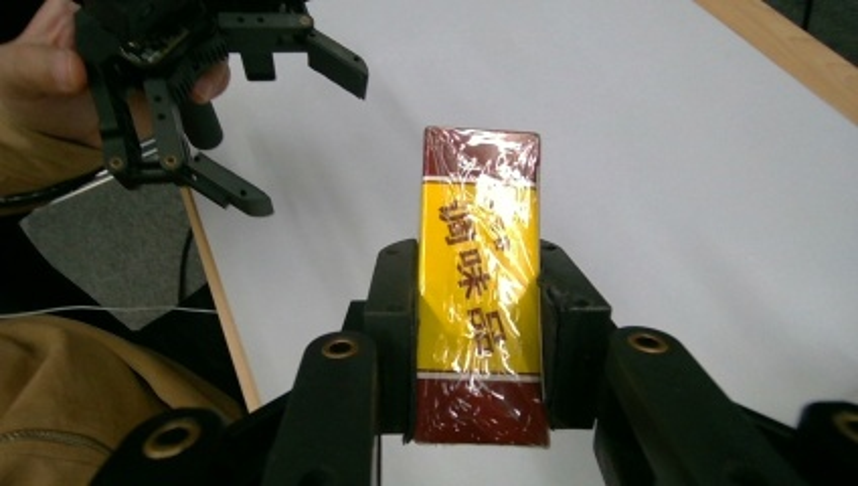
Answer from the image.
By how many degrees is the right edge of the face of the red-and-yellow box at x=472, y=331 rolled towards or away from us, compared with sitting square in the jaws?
0 degrees.
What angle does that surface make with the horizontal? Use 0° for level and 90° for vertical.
11 degrees.
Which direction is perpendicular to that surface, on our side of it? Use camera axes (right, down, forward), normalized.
[0.01, -0.27, -0.96]
